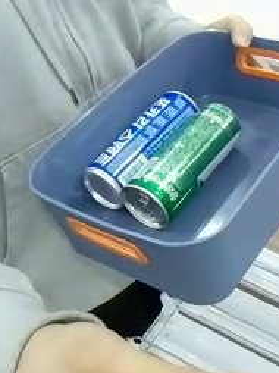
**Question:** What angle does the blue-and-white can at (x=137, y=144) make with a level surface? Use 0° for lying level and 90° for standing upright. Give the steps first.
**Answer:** Ends: upper (x=185, y=93); lower (x=91, y=196)
Axis, lower to upper (right, down, forward): x=0.56, y=-0.68, z=0.47
Up: x=-0.21, y=-0.66, z=-0.72
Result: 0°.

